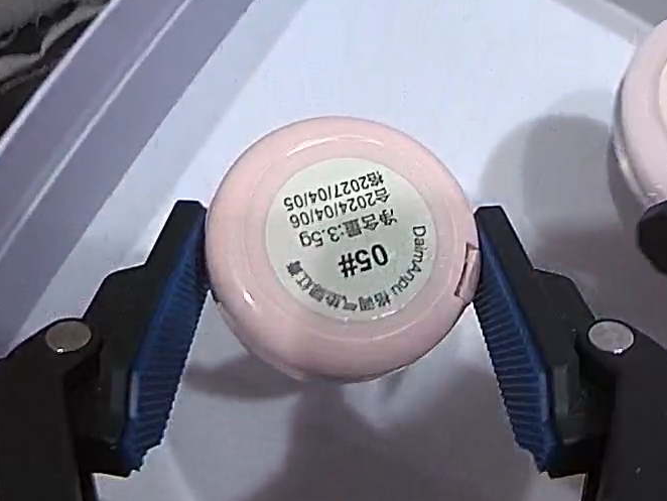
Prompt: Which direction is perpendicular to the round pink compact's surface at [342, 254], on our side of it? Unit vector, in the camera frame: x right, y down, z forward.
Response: [0.16, -0.21, -0.96]

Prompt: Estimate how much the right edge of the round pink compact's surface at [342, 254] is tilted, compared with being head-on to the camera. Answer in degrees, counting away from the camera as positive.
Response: 10

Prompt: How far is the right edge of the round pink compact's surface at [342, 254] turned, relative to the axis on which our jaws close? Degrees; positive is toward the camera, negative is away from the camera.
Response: -9

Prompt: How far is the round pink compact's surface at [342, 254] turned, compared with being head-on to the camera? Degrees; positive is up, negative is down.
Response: 12

